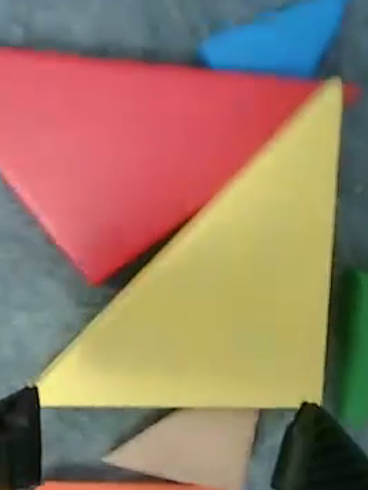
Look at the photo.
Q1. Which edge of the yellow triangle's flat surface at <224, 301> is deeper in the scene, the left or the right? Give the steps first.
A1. Normal (right, down, forward): (0.16, 0.12, -0.98)
Result: right

